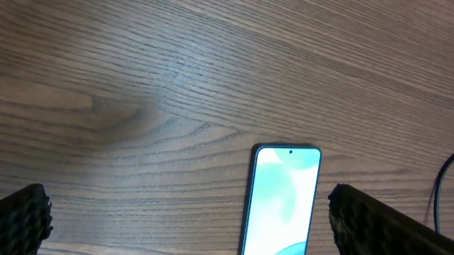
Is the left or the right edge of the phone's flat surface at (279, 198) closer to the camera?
Left
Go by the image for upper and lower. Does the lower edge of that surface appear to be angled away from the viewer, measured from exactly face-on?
Yes
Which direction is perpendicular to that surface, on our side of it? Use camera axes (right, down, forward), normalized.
x=0.39, y=0.21, z=-0.89
